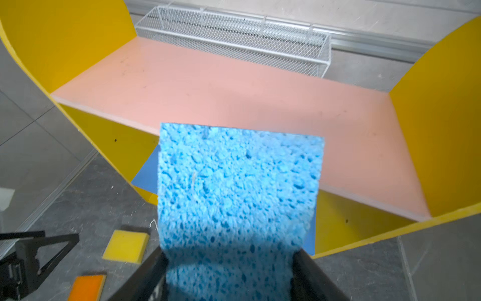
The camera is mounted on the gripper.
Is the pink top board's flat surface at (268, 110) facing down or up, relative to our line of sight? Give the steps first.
Normal (right, down, forward): x=0.08, y=-0.59, z=-0.80
Result: Up.
